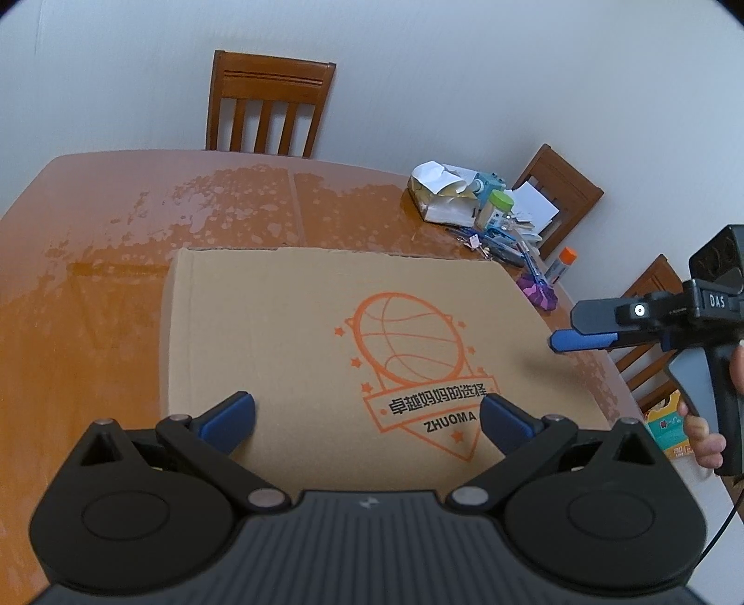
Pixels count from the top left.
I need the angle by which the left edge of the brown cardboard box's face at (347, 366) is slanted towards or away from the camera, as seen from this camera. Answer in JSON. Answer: {"direction": "towards", "degrees": 19}
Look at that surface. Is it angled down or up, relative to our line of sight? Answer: up
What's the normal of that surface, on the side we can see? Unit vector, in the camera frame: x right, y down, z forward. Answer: (0.31, -0.70, -0.64)
